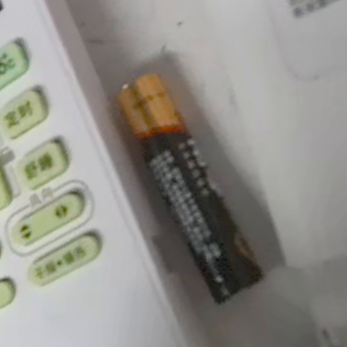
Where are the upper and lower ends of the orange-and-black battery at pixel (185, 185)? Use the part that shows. (133, 80) and (239, 293)
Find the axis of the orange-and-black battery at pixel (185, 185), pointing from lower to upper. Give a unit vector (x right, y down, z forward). x=-0.46, y=-0.87, z=0.20
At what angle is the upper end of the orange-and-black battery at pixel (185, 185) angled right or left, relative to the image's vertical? left by 26°
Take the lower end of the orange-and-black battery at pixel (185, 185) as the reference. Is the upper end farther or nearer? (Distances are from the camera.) farther
